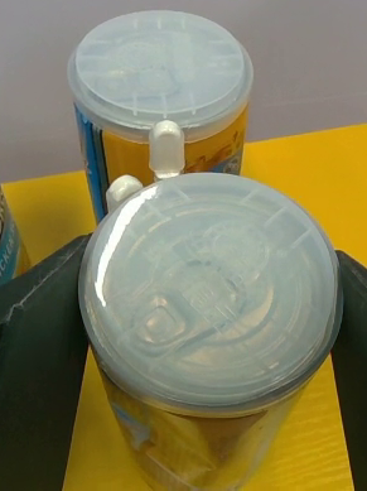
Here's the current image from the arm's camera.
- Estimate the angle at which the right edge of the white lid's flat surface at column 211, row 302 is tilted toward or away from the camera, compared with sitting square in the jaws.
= Away by 2 degrees.
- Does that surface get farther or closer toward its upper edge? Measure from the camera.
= Farther.
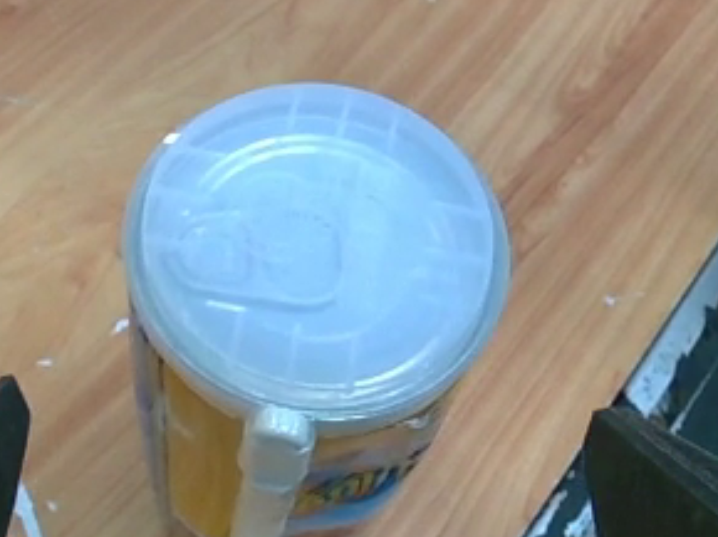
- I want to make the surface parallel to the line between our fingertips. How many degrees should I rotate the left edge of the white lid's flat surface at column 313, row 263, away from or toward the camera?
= Turn it away from the camera by 4 degrees.
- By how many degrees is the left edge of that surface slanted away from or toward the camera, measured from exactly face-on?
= Toward by 5 degrees.
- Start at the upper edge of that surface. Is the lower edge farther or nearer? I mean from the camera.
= Nearer.
